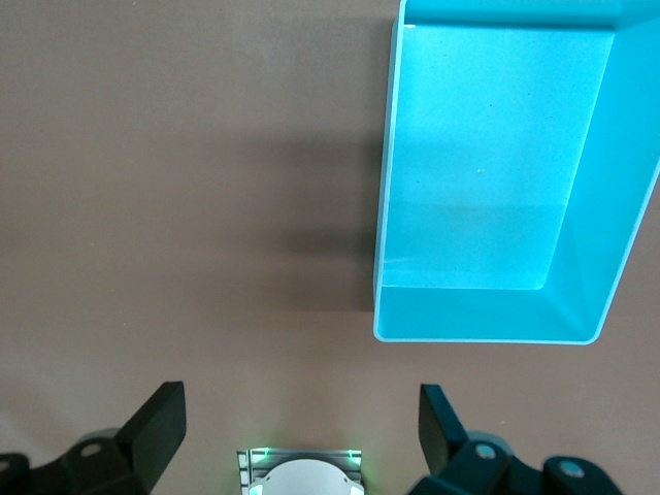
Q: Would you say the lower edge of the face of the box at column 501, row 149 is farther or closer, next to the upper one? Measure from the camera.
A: farther
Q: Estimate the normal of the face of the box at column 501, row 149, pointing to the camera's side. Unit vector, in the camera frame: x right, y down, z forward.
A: [-0.01, 0.40, -0.92]
